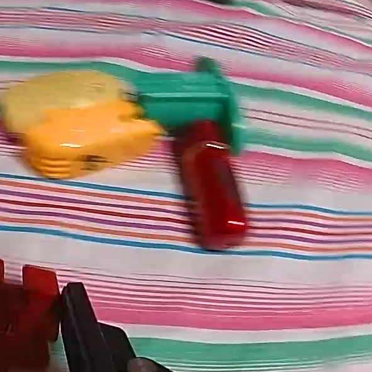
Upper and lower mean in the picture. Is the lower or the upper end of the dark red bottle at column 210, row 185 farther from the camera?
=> Upper
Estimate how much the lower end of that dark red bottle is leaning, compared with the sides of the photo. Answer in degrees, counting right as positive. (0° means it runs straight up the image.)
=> 15
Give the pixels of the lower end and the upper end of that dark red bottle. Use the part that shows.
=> column 225, row 249 and column 192, row 122
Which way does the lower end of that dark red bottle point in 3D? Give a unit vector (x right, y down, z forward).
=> [0.20, 0.84, -0.50]
